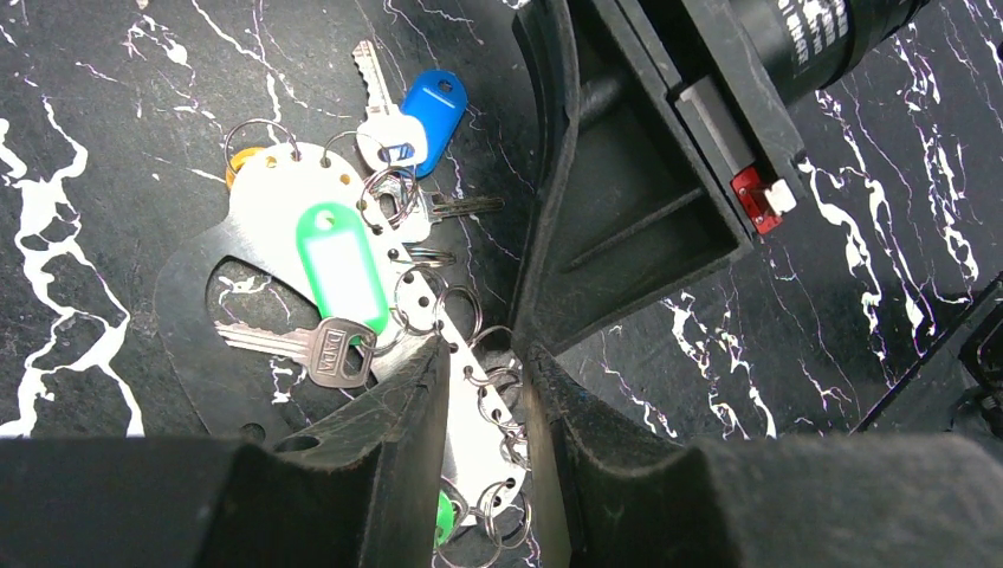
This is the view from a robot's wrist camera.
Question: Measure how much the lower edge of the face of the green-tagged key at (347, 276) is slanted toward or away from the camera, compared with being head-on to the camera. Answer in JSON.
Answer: {"direction": "toward", "degrees": 5}

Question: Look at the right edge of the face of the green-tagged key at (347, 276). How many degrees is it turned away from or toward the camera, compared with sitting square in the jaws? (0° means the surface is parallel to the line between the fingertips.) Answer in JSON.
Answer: {"direction": "away", "degrees": 22}

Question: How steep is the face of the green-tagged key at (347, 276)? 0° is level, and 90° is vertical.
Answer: 4 degrees

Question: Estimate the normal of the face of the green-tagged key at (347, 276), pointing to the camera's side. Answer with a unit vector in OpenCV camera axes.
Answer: [0.40, -0.07, -0.91]

